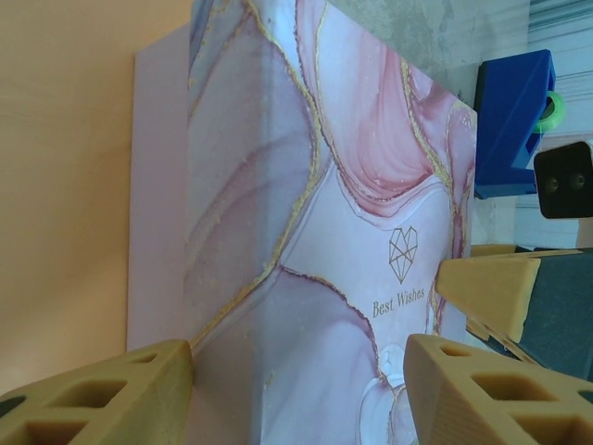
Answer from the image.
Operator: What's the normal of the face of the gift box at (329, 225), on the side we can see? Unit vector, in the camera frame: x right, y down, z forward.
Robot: [0.75, 0.07, -0.65]
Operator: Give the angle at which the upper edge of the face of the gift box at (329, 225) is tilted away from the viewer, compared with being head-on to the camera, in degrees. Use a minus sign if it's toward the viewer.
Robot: -7
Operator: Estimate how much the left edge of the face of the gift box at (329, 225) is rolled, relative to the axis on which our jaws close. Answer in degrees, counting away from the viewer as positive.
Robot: -49
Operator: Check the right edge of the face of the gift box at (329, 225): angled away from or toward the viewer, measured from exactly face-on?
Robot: away
